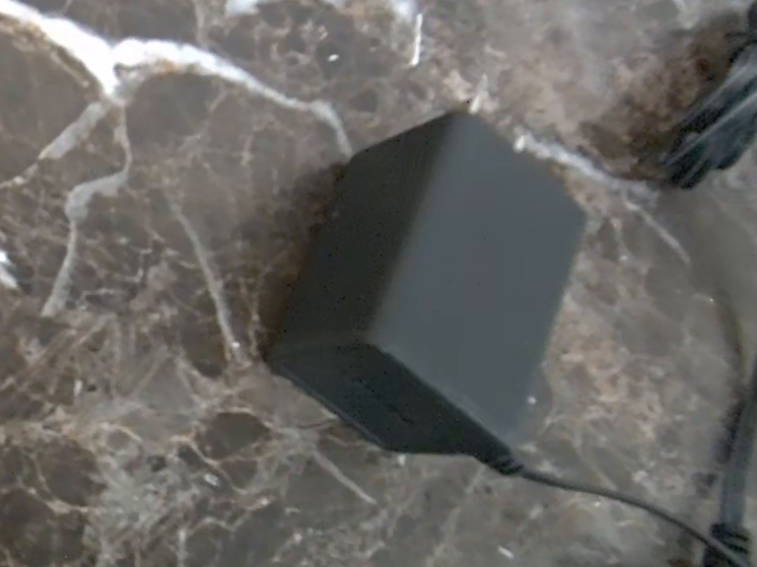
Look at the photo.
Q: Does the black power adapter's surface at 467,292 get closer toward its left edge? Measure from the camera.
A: Yes.
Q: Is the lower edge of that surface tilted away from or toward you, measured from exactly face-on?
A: Toward me.
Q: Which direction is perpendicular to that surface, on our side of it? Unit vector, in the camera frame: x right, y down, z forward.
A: [0.72, -0.17, -0.67]
